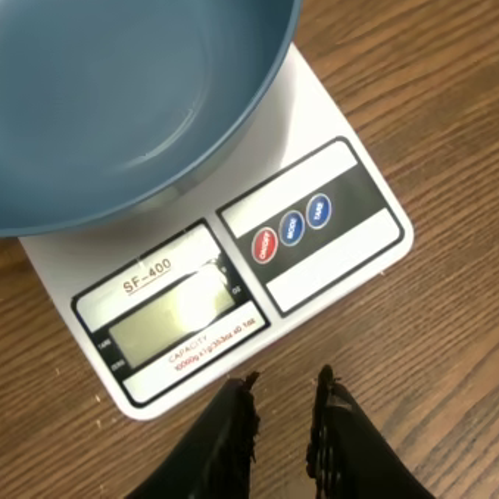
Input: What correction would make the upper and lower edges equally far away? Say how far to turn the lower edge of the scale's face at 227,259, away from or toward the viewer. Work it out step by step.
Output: Normal (right, down, forward): (0.00, -0.05, -1.00)
Result: turn it away from the viewer by 2 deg
